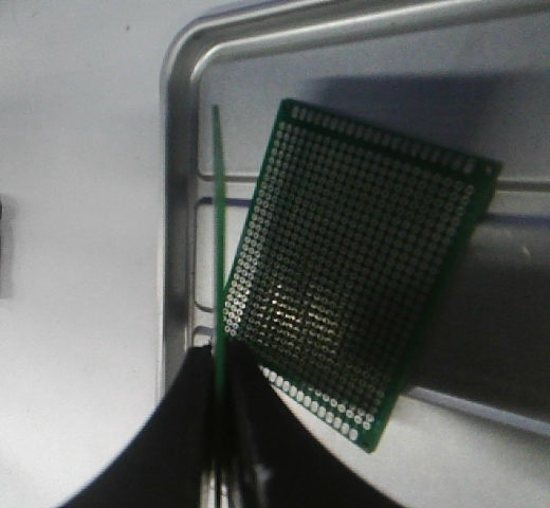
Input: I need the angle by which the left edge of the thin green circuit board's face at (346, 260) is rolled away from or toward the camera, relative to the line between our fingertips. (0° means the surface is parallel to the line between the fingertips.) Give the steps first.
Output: Normal (right, down, forward): x=-0.56, y=0.09, z=-0.83
Line between the fingertips: x=0.99, y=-0.03, z=0.11
Result: 40° away from the camera
